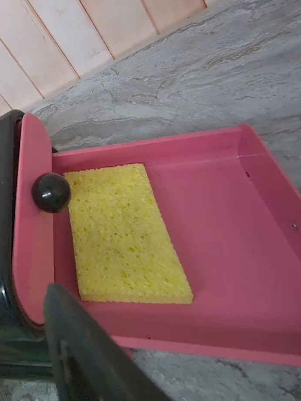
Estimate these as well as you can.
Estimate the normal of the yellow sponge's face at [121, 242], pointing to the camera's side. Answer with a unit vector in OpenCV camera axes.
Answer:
(-0.02, -0.57, -0.82)
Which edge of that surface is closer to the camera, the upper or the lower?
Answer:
The lower edge.
